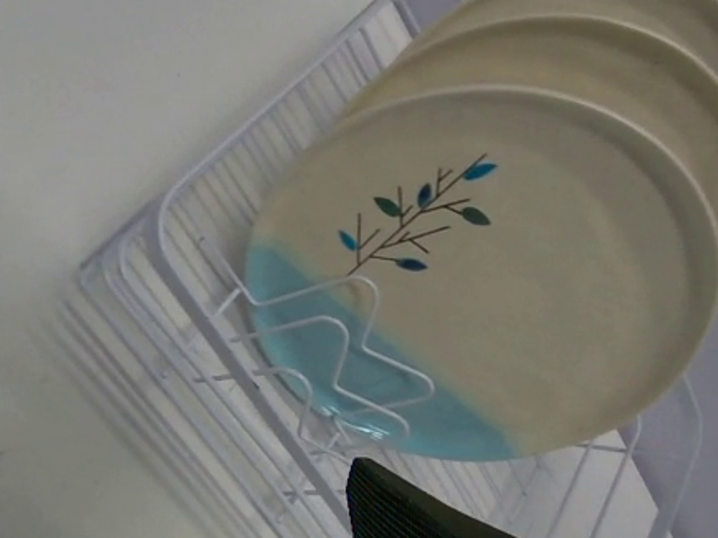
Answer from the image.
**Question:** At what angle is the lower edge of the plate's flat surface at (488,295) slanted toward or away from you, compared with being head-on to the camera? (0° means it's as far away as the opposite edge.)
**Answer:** 31 degrees away from me

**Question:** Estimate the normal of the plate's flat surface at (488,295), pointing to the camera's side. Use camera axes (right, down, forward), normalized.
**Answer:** x=-0.14, y=0.48, z=-0.86

